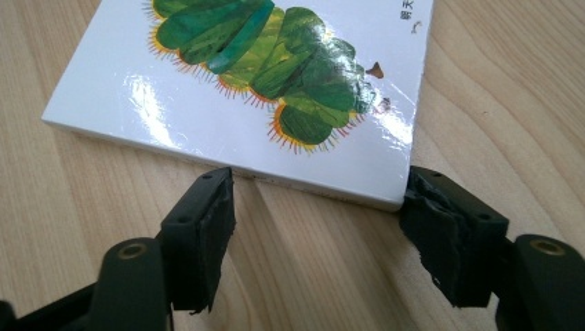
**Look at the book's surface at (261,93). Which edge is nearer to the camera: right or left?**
right

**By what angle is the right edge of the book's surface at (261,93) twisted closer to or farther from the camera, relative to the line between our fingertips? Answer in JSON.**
{"direction": "closer", "degrees": 5}

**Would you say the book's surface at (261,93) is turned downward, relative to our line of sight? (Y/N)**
N

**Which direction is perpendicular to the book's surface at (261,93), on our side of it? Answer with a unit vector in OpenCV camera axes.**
x=-0.07, y=-0.25, z=-0.97

